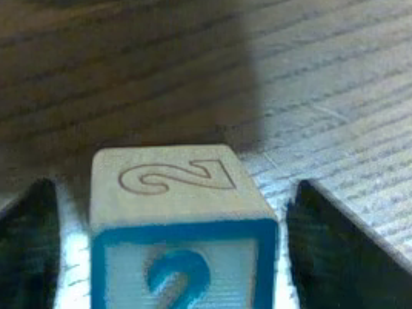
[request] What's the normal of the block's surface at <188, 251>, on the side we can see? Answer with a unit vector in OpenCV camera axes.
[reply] (0.15, 0.35, -0.92)
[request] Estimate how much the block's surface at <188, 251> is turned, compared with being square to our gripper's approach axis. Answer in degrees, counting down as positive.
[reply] -19
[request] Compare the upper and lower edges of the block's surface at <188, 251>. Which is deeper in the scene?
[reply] The lower edge.
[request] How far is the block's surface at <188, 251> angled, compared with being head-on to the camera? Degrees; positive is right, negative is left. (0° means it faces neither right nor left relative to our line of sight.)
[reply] 8
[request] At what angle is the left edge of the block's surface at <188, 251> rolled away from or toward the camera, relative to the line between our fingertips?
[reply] Toward the camera by 5°.
